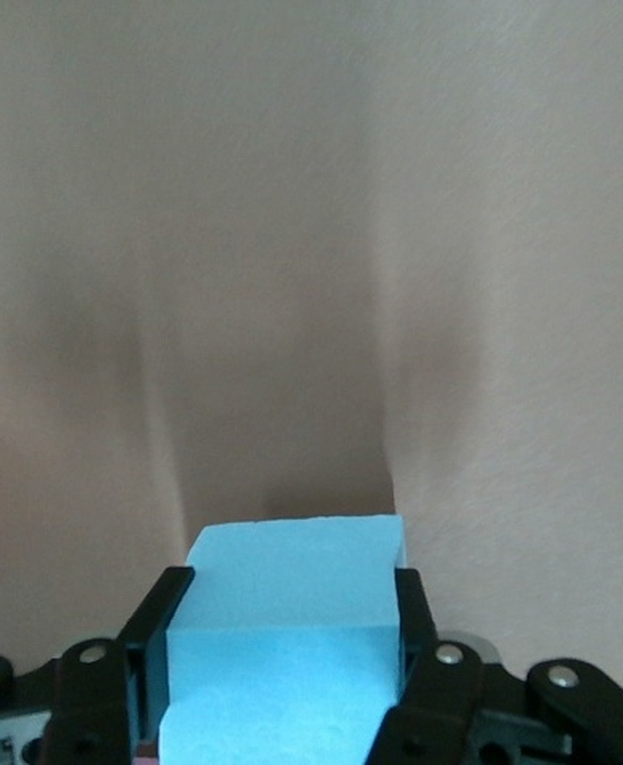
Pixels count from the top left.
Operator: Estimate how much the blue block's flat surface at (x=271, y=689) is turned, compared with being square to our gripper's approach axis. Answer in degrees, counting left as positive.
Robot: 4
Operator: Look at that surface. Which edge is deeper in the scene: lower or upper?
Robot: Lower.
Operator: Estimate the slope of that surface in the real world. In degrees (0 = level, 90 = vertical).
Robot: 6 degrees.
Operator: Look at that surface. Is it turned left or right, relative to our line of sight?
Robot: Left.
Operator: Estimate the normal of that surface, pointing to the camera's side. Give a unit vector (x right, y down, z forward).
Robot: [-0.09, 0.07, -0.99]
